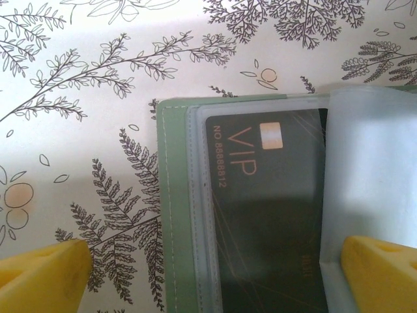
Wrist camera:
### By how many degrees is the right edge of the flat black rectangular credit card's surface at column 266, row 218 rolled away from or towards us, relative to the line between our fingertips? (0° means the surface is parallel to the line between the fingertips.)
away from us by 1 degree

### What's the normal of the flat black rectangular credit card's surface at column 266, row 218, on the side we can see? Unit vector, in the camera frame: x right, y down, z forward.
(-0.01, -0.20, -0.98)

